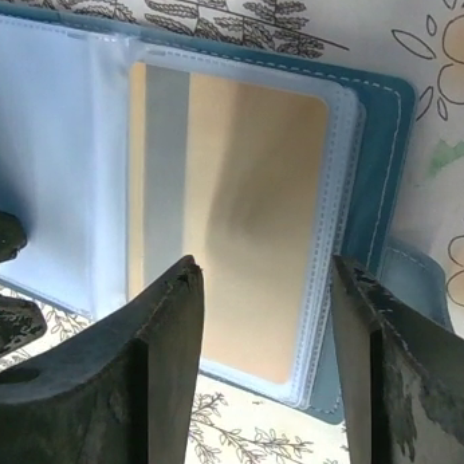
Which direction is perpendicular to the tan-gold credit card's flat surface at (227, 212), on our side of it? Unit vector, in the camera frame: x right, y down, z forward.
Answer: [-0.43, 0.39, -0.81]
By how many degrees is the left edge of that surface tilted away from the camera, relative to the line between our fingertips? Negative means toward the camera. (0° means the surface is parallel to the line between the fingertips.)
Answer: 22
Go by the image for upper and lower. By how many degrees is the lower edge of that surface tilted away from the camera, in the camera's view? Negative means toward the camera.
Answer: 24
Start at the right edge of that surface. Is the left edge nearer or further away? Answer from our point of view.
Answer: Further away.
